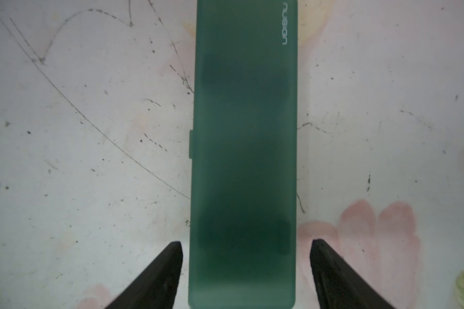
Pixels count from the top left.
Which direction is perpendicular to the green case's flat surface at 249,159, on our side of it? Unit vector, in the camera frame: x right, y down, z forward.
(-0.04, -0.02, -1.00)
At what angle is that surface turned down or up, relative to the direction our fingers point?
Up by 29 deg
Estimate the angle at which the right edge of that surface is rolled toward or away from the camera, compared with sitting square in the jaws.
Away by 2 deg
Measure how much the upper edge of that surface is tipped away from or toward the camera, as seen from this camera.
0 deg
